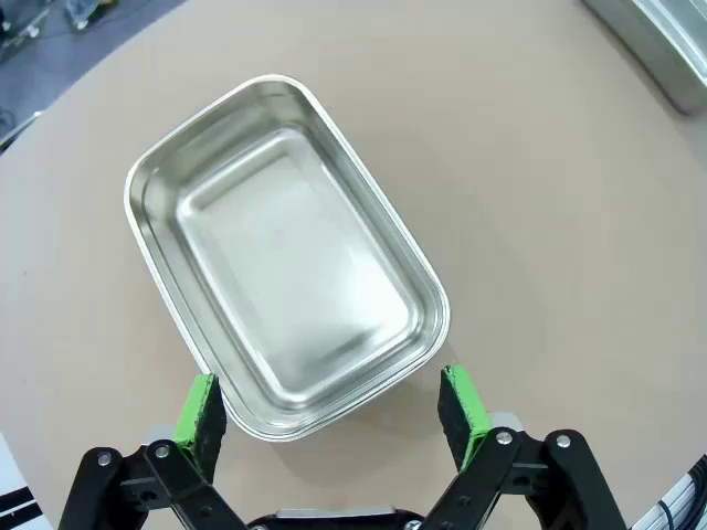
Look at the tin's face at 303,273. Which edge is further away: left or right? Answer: Left
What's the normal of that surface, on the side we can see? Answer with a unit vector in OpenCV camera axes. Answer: [-0.07, -0.11, -0.99]
